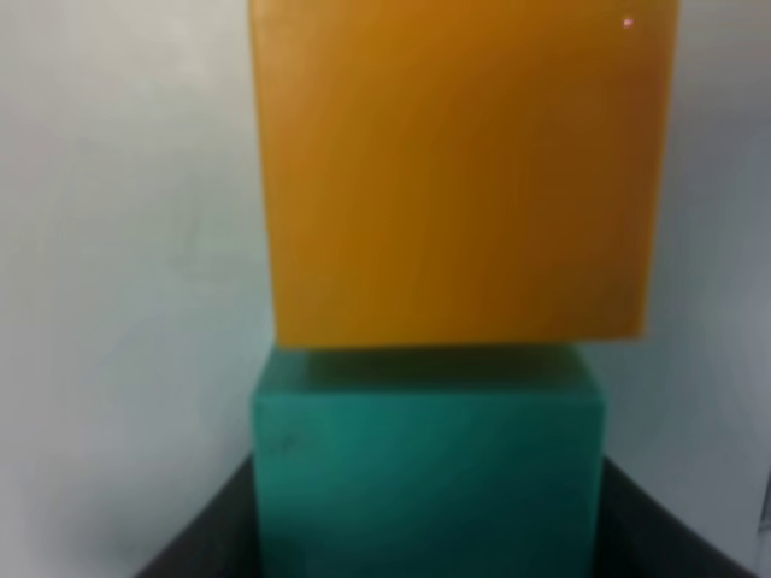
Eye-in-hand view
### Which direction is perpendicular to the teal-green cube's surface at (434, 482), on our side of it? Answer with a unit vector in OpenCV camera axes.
[0.01, 0.28, -0.96]

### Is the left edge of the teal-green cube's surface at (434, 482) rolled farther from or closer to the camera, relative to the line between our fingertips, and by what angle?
1 deg farther from the camera

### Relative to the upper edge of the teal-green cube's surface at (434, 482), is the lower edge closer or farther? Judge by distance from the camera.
Farther

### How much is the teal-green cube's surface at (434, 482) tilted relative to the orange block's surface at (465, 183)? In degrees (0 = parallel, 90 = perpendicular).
6 deg

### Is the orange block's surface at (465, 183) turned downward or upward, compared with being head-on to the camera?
Downward

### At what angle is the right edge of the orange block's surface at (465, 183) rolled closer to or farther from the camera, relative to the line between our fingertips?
1 deg closer to the camera

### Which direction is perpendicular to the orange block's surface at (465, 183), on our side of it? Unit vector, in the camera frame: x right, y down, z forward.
[0.00, 0.37, -0.93]

